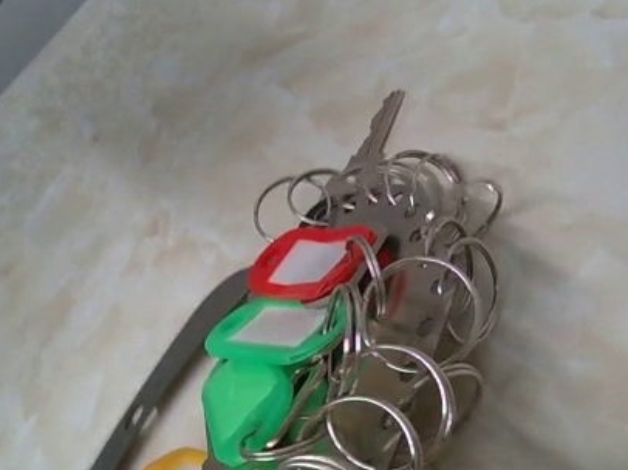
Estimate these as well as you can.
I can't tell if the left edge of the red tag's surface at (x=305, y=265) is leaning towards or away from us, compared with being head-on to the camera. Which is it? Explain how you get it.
Normal (right, down, forward): (-0.56, -0.69, -0.46)
Result: Away from us
